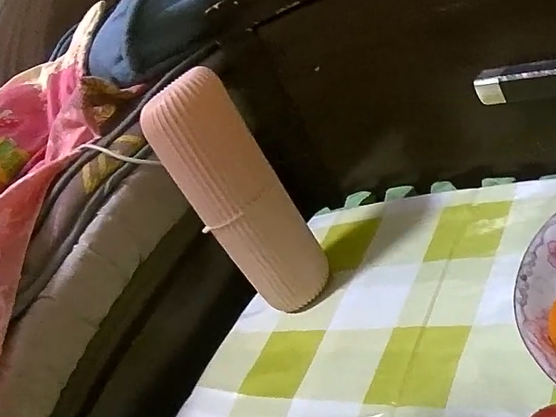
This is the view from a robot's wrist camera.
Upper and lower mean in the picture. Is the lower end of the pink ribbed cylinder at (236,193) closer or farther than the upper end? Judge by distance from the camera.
Farther
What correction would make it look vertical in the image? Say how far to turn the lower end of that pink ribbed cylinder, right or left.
Turn it left by 33°
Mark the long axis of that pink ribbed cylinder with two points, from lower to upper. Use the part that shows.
(312,301) and (169,84)
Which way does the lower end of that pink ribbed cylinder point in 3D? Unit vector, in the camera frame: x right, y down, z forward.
(0.53, 0.76, 0.37)
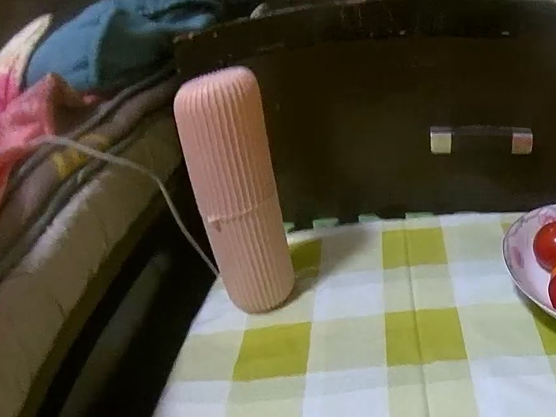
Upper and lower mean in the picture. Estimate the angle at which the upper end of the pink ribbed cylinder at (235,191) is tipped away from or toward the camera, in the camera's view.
Toward by 23°
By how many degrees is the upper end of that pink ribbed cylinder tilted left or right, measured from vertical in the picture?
Left by 15°
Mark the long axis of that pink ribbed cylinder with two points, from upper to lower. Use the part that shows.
(208,73) and (271,308)
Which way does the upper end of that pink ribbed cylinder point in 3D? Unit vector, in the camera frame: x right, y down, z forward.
(-0.24, -0.87, -0.43)
